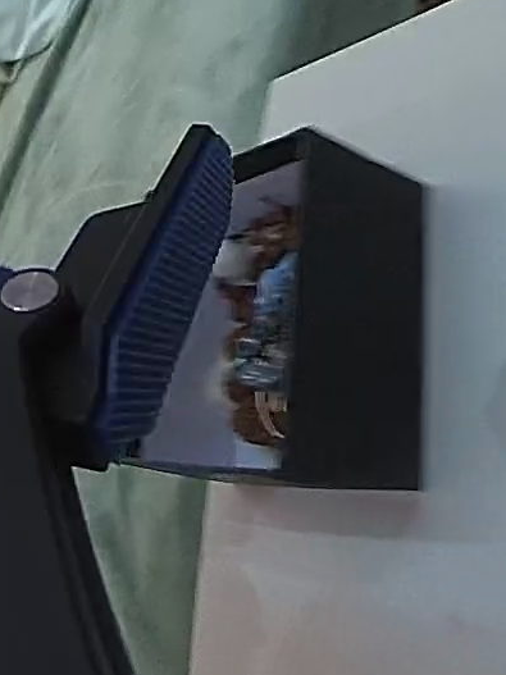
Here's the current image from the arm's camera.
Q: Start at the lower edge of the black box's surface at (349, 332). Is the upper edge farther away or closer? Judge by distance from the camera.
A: farther away
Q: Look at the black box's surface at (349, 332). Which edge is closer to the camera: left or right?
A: the left edge
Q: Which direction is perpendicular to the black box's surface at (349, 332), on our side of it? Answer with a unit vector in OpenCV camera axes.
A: x=0.58, y=-0.13, z=-0.80
